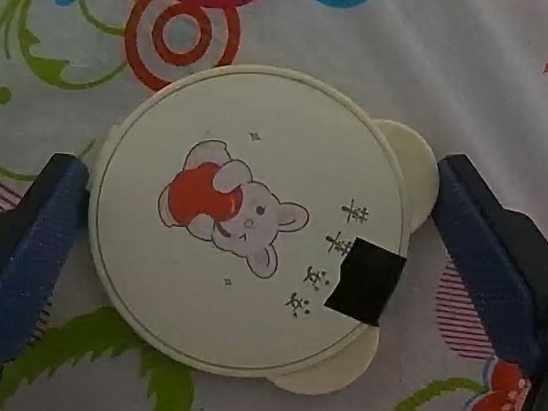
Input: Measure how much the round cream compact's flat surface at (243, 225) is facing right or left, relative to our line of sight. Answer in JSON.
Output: {"direction": "left", "degrees": 4}
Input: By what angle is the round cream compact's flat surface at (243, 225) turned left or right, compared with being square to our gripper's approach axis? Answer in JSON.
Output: {"direction": "left", "degrees": 3}
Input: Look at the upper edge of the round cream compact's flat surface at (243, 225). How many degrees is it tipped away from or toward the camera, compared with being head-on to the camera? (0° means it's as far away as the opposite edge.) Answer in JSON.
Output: {"direction": "toward", "degrees": 3}
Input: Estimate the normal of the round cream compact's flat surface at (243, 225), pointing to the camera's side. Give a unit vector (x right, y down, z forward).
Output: [-0.01, 0.02, -1.00]
